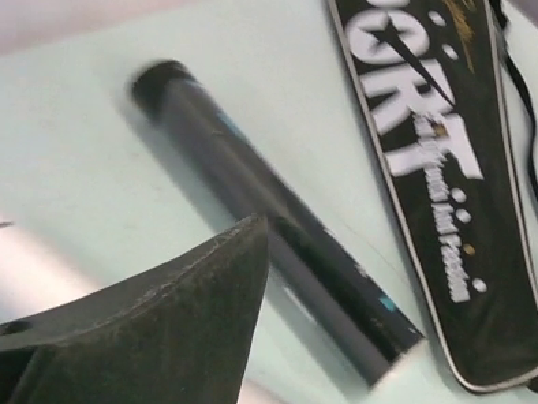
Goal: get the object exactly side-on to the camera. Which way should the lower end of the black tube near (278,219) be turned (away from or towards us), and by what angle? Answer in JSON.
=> {"turn": "away", "degrees": 25}
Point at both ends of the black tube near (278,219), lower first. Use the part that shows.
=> (399,361) and (148,67)
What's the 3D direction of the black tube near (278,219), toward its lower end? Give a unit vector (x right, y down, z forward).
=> [0.58, 0.70, -0.40]
